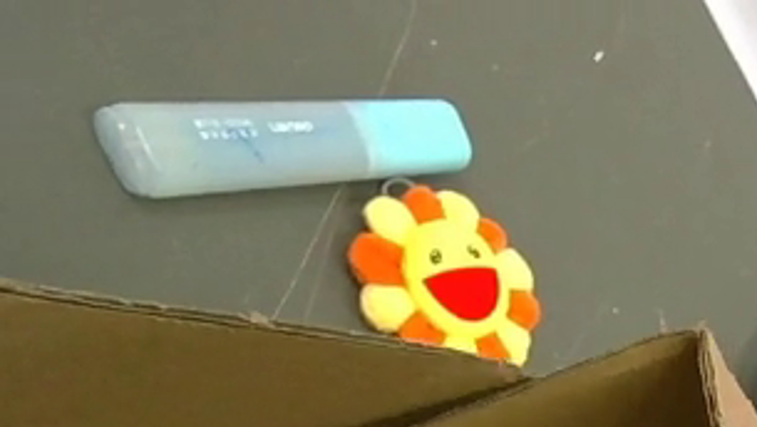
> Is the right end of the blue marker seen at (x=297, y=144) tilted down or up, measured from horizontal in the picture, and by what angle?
3° up.
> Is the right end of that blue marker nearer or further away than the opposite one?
Further away.
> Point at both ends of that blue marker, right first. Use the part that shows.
(x=469, y=134) and (x=103, y=154)
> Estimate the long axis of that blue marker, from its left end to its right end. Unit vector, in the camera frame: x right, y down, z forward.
x=0.77, y=-0.15, z=0.62
